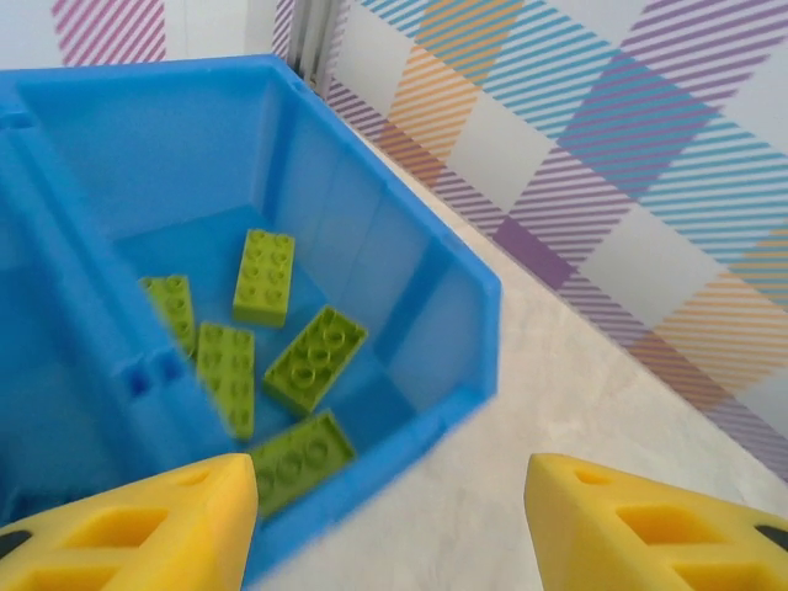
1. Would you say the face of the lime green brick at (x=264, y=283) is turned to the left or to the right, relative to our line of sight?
right
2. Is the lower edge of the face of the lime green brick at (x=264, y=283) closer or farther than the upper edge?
closer
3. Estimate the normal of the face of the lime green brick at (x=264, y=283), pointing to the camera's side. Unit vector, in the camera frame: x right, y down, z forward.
[0.33, -0.59, -0.74]
